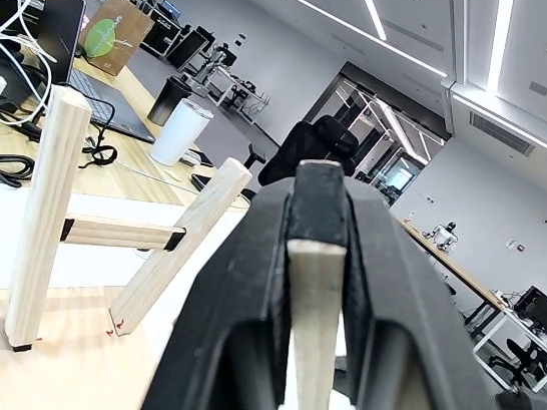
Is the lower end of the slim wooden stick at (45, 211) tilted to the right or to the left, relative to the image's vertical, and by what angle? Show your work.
Ends: lower (18, 350); upper (74, 89)
Result: 12 degrees to the left
